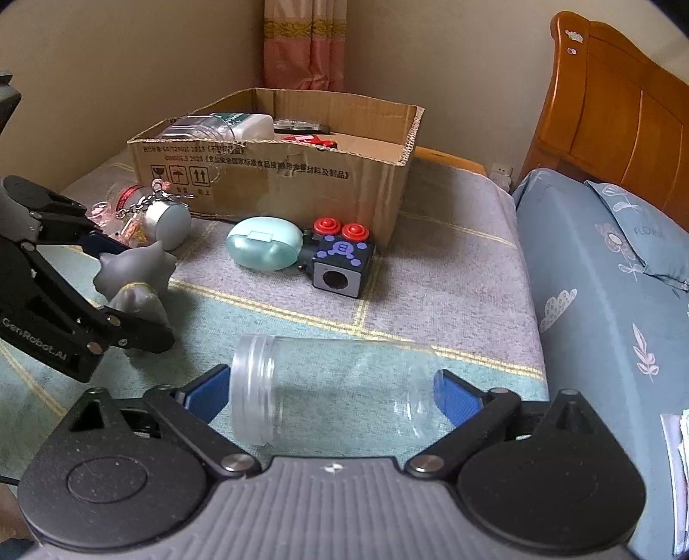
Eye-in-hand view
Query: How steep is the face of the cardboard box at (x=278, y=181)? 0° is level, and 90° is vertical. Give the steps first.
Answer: Normal (right, down, forward): [-0.25, 0.65, -0.72]
Up: [0.10, -0.71, -0.69]
Result: 89°.
